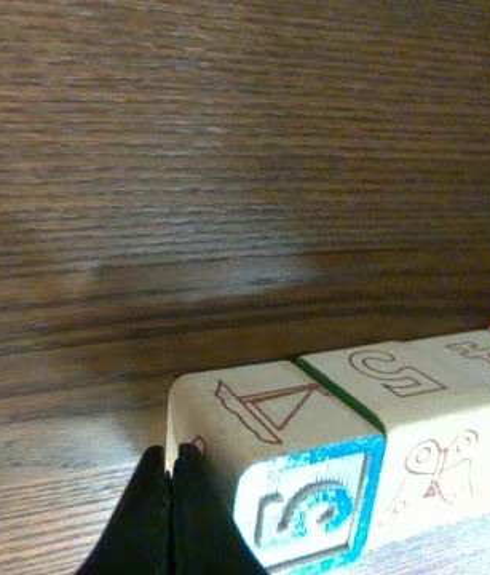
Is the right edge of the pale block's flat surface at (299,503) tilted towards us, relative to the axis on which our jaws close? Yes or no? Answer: no
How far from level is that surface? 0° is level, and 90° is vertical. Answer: 2°
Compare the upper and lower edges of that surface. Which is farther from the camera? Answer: lower
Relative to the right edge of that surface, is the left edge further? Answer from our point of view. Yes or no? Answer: no
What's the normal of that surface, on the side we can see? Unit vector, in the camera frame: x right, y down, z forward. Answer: [0.46, 0.26, -0.85]
